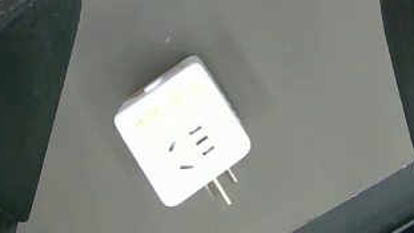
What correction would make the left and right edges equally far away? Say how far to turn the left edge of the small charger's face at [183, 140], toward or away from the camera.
turn it 2 degrees away from the camera
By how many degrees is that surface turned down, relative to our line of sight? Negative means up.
15
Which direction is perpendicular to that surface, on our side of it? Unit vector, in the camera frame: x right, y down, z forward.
(0.07, 0.22, -0.97)
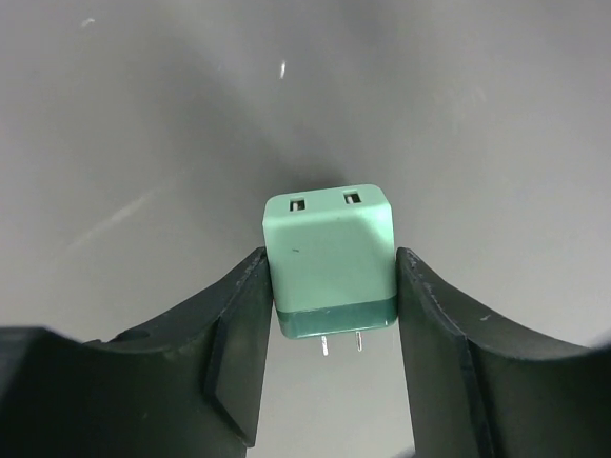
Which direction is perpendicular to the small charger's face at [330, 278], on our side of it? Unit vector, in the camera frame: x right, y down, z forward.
(-0.03, 0.32, -0.95)
